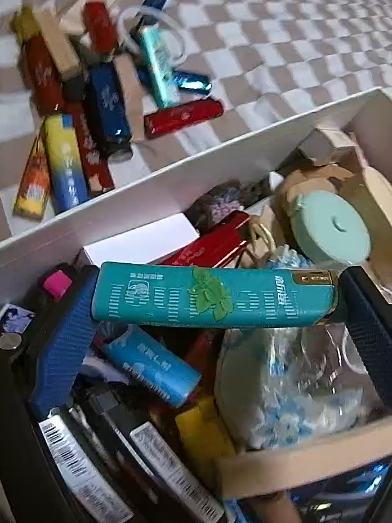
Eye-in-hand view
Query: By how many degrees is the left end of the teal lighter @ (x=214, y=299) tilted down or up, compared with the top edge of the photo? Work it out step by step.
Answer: Ends: left (x=93, y=291); right (x=337, y=296)
Result: up by 1°
